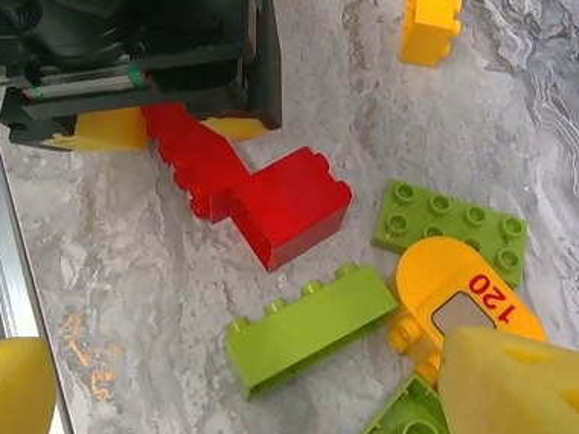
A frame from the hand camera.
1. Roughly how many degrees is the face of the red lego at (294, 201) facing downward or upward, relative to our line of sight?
25 degrees up
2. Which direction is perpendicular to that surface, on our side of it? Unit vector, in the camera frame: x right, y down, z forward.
[0.09, -0.40, -0.91]
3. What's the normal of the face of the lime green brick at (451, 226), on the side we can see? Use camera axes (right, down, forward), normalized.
[0.07, -0.41, -0.91]
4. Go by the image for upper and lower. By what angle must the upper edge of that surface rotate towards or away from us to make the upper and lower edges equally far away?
Turn it 25 degrees towards us
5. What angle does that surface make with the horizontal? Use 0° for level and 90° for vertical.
2 degrees
